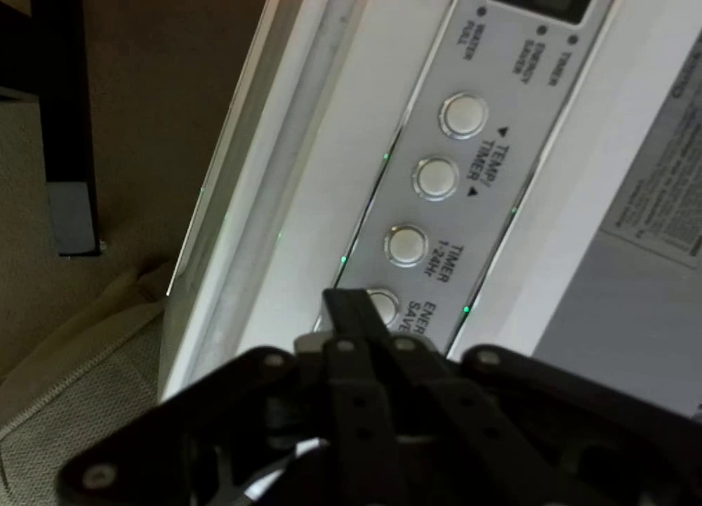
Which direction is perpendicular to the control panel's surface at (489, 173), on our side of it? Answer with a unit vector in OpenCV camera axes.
(-0.05, 0.12, -0.99)
